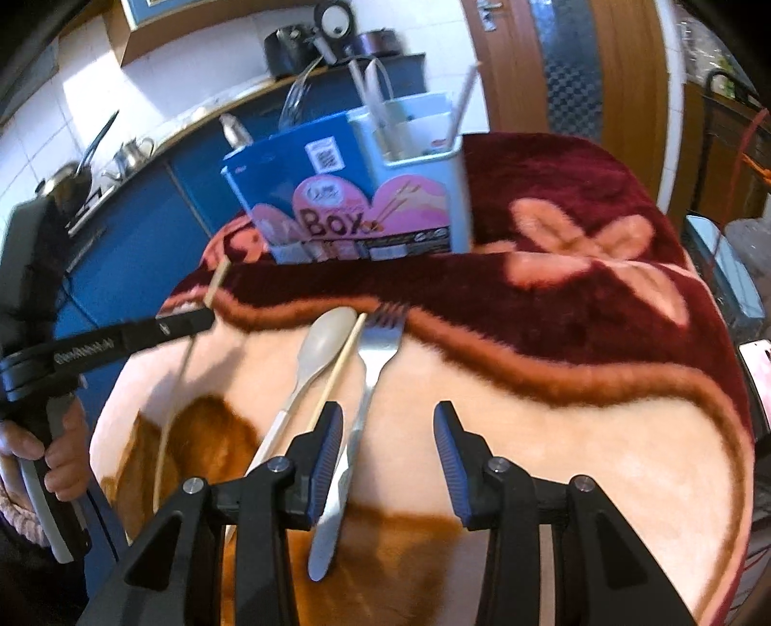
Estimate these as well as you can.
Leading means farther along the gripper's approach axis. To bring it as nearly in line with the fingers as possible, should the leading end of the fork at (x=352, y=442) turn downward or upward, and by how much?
turn it 41 deg down
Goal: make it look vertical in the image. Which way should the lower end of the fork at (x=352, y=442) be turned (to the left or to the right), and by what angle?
turn it 15 deg right
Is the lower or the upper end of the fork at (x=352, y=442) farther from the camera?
upper
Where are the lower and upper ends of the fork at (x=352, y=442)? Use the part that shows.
(x=314, y=580) and (x=391, y=301)
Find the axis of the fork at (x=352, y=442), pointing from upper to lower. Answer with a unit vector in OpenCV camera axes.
[-0.22, 0.77, -0.60]
